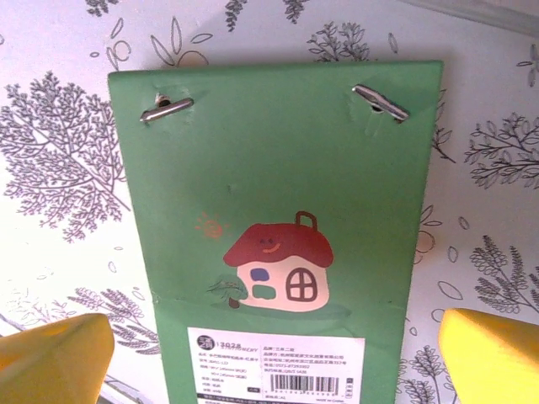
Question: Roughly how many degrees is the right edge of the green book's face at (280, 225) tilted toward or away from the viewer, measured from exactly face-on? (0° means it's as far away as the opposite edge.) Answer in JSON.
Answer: {"direction": "toward", "degrees": 4}

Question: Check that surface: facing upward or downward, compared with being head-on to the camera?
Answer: down

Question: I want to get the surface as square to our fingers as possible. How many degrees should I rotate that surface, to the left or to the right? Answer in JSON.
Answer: {"turn": "right", "degrees": 6}

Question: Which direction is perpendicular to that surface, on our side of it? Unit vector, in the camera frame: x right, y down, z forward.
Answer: [-0.10, 0.34, -0.93]

